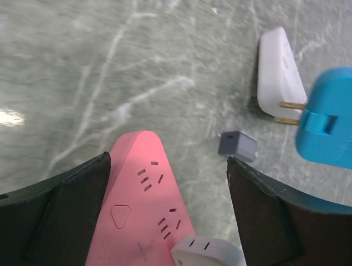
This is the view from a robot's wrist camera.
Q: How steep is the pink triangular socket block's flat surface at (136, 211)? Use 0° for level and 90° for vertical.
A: 11 deg.
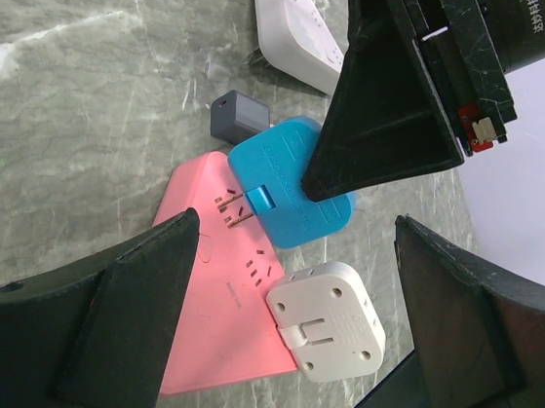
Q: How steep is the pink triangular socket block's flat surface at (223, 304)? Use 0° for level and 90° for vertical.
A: 10 deg.
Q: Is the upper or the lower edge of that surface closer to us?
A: The lower edge.
